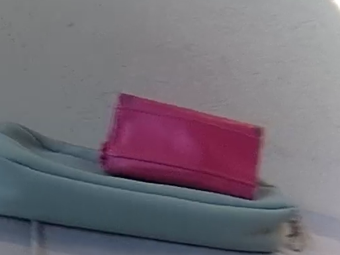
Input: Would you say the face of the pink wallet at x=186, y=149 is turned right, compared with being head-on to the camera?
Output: yes
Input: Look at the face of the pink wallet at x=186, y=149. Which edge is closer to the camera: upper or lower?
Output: lower
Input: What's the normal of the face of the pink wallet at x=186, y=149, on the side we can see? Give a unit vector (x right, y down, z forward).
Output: x=0.20, y=-0.27, z=-0.94
